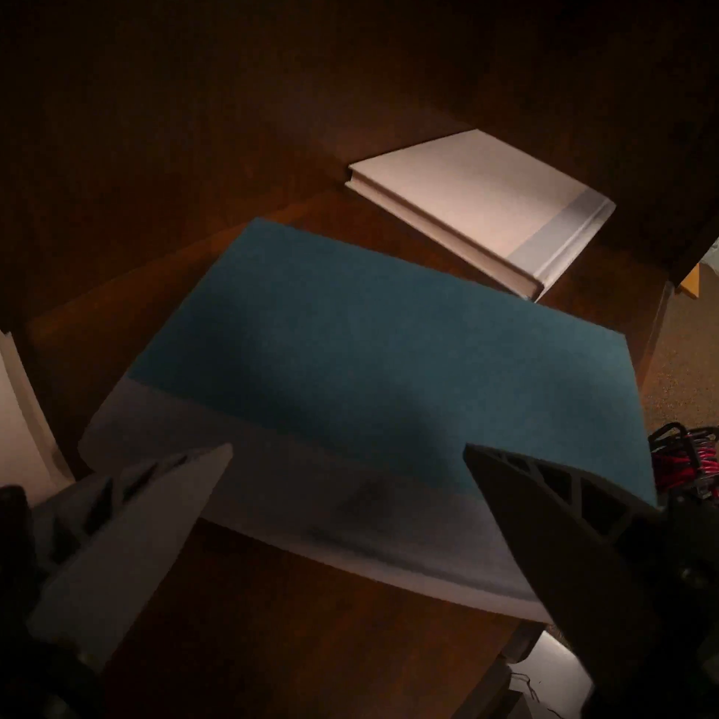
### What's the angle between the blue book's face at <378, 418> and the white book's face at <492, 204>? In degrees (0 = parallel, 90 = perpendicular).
1 degree.

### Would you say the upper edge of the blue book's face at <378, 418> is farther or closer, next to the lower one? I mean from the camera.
Farther.

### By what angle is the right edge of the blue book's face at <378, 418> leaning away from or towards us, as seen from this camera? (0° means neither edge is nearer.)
Away by 13 degrees.

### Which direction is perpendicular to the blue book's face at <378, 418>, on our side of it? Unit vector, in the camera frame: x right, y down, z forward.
(0.16, -0.58, -0.80)

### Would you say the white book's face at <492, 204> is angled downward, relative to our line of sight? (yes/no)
No.

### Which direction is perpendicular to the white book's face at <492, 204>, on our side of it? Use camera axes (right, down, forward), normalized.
(0.16, -0.58, -0.79)

